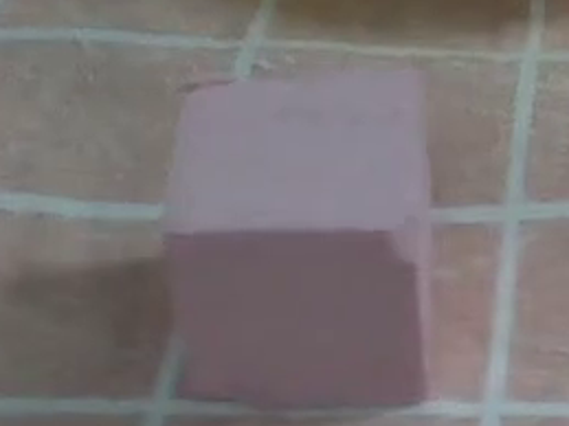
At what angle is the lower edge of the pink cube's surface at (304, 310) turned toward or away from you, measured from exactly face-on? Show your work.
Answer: Normal (right, down, forward): (-0.10, 0.67, -0.74)
Result: 45° away from me
